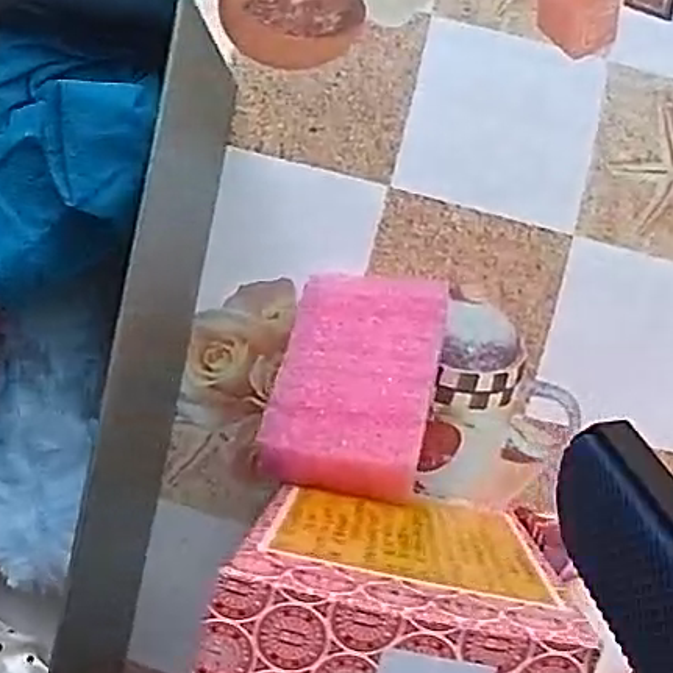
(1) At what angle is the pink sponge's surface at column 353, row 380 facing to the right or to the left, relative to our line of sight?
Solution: Left by 3 degrees.
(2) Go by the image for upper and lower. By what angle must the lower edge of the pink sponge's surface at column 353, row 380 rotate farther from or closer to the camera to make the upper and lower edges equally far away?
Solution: Turn it farther from the camera by 35 degrees.
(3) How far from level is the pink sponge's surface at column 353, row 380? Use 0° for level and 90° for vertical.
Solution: 40 degrees.
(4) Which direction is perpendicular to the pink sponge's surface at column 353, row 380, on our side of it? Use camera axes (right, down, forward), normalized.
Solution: [-0.07, -0.62, -0.79]
